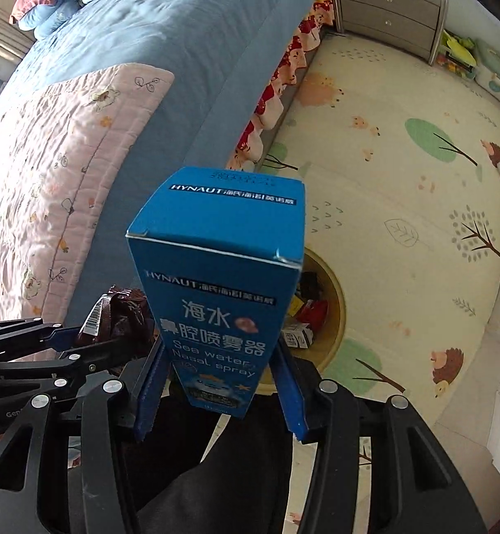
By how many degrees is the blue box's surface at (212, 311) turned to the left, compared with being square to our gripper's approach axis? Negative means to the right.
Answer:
17
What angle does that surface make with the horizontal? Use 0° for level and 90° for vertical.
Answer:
44°
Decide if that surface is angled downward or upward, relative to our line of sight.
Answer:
down
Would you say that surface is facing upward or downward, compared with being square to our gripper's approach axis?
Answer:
down
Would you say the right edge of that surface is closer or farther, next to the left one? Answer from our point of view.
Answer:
closer
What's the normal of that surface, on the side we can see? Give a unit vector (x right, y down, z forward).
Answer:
x=-0.16, y=0.65, z=-0.74
